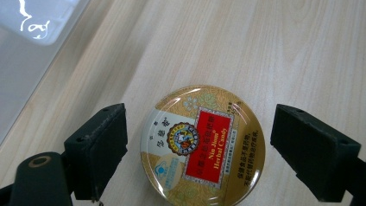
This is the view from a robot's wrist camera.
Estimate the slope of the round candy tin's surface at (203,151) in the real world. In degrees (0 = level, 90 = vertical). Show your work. Normal (right, down, forward): x=0.03, y=-0.25, z=-0.97
Up: x=0.03, y=-0.26, z=-0.97
Result: 0°
